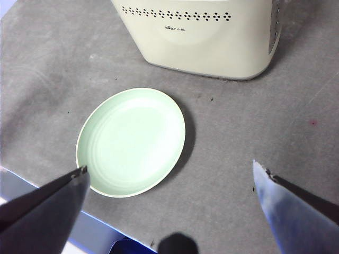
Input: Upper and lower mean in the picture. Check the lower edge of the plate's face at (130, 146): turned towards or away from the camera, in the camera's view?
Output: towards
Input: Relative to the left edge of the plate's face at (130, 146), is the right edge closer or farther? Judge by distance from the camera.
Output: closer
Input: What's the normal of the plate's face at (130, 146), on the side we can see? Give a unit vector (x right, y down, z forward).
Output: x=-0.32, y=-0.40, z=-0.86
